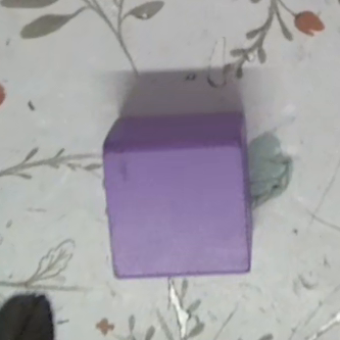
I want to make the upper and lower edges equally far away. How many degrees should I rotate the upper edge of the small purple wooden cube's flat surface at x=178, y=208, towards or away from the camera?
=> Turn it 32 degrees away from the camera.
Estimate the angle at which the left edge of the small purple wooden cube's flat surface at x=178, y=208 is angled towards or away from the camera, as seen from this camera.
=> 8 degrees away from the camera.
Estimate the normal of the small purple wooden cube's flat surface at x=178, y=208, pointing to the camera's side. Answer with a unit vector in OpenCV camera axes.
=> x=-0.13, y=0.48, z=-0.87
